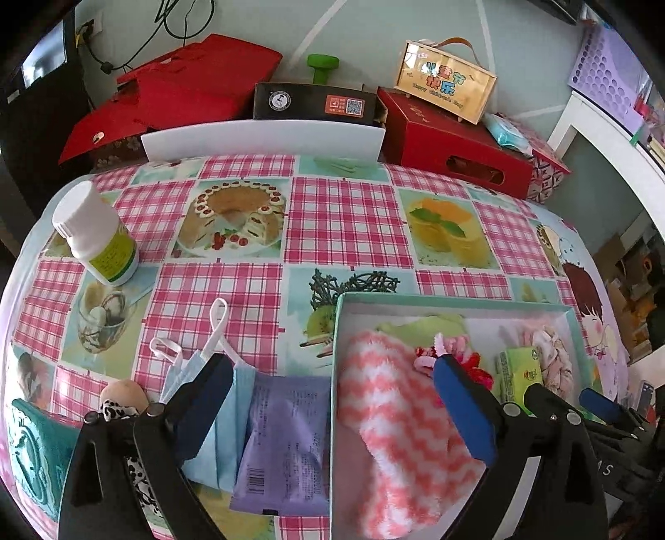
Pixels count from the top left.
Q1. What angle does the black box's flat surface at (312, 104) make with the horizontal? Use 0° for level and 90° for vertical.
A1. 69 deg

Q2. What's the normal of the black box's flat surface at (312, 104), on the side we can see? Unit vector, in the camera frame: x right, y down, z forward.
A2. [0.19, 0.59, -0.79]

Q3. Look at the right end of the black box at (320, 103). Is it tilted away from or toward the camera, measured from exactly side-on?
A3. away

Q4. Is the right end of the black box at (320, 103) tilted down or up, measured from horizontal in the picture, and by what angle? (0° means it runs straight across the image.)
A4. down by 6 deg

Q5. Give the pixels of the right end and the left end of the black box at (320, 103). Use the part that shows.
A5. (386, 114) and (253, 100)

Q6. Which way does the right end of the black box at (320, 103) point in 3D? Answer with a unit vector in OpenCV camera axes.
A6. [0.97, 0.00, 0.23]

